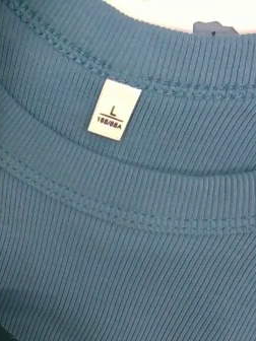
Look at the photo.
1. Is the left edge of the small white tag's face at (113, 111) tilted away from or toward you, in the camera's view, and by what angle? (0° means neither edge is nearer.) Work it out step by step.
Normal (right, down, forward): [0.13, 0.08, -0.99]
Result: 5° toward me
